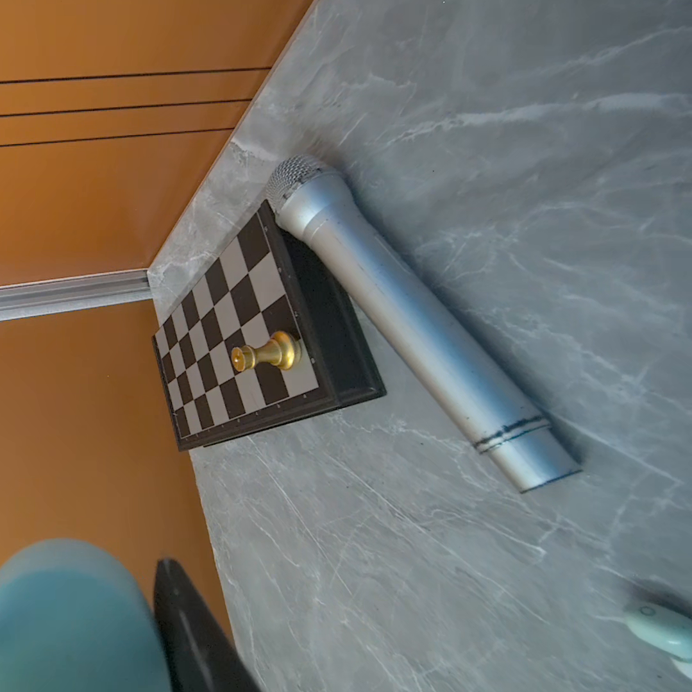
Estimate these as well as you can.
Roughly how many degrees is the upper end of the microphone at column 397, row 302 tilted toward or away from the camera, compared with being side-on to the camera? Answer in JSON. {"direction": "away", "degrees": 21}
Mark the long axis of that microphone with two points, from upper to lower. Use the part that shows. column 278, row 166 and column 553, row 482
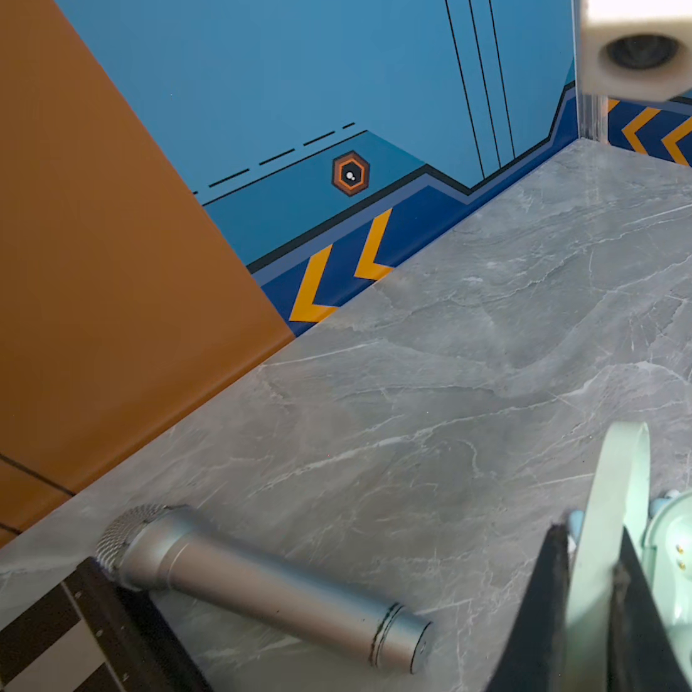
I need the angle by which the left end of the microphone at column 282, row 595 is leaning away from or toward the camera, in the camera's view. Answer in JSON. {"direction": "away", "degrees": 35}
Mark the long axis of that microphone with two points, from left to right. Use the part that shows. column 107, row 528 and column 427, row 650
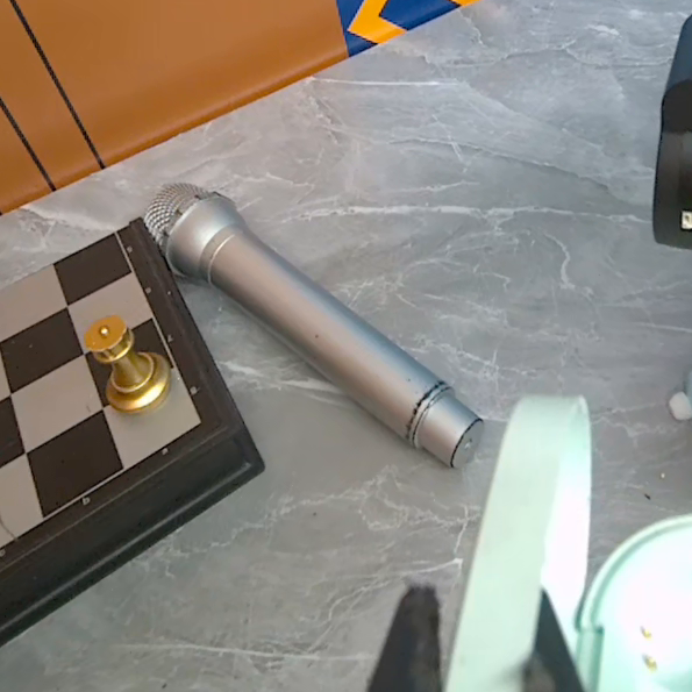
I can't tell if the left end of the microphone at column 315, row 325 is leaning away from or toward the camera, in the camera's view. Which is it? Away.
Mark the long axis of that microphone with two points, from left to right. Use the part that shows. column 153, row 196 and column 472, row 450
